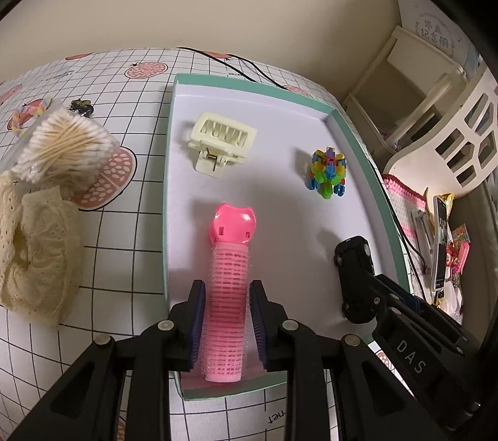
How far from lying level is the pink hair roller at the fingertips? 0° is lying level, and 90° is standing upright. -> 2 deg
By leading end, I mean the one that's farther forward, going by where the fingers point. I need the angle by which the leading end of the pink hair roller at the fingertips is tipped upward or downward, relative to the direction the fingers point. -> 53 deg upward
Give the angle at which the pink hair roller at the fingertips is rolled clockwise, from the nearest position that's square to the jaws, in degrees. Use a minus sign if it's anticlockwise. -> 5
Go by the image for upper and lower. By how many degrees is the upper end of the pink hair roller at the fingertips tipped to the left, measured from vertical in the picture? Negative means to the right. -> -4
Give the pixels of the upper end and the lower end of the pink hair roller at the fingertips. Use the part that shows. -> 234,204 and 221,382
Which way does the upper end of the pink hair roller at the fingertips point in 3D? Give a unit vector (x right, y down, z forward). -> x=0.03, y=-0.90, z=0.43
